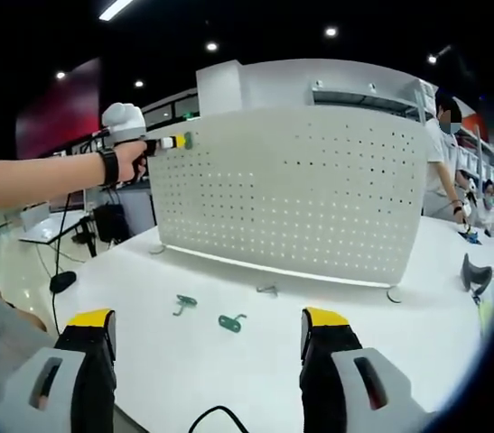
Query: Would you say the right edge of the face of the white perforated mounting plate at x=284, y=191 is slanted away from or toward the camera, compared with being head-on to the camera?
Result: toward
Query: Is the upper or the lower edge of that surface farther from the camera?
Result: lower
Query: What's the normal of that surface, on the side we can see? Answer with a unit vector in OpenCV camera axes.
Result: x=-0.35, y=0.31, z=-0.88
